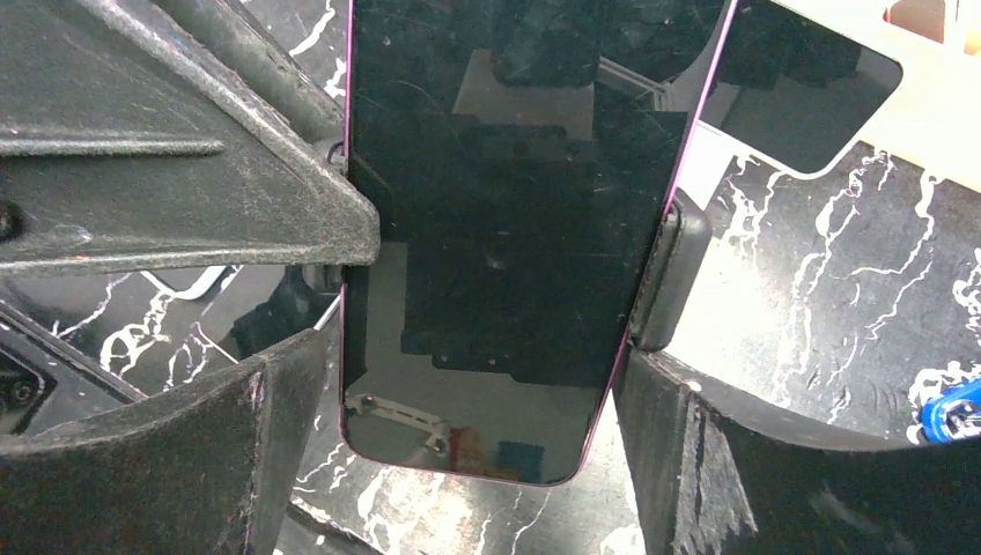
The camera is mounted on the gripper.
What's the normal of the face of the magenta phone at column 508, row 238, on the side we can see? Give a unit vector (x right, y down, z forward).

(-0.06, 0.42, -0.90)

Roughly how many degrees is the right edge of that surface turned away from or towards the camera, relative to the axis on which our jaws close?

towards by 4 degrees

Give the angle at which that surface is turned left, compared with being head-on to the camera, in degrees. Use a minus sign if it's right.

1

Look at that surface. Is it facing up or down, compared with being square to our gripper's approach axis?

up

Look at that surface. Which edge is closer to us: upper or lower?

upper

